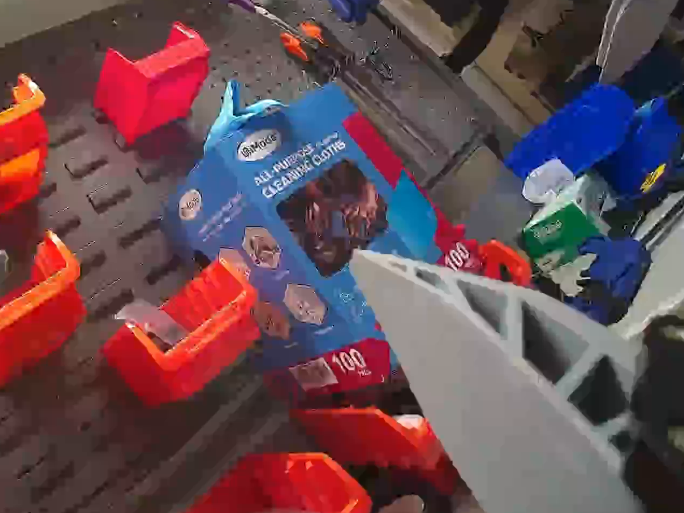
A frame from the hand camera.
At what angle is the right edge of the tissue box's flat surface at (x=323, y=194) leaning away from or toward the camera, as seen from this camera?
36° away.
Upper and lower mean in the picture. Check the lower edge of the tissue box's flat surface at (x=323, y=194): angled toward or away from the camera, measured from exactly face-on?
Toward.
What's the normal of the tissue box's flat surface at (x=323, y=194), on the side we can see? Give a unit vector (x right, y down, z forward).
[0.57, -0.31, -0.76]
